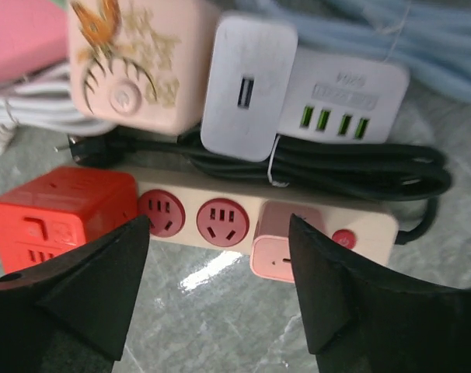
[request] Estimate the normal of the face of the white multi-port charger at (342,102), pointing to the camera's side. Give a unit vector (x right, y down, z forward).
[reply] [-0.12, 0.36, -0.93]
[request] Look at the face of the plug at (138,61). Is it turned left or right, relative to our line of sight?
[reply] Left
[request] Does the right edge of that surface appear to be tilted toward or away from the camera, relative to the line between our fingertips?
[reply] Toward the camera
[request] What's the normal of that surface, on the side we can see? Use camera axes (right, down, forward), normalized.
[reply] [-0.16, 0.37, -0.91]
